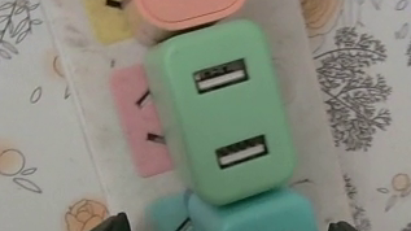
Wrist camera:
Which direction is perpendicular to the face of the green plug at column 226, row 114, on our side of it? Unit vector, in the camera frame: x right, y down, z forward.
(0.16, 0.03, -0.99)

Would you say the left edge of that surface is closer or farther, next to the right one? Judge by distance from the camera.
closer

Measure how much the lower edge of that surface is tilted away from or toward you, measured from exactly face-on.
away by 2°

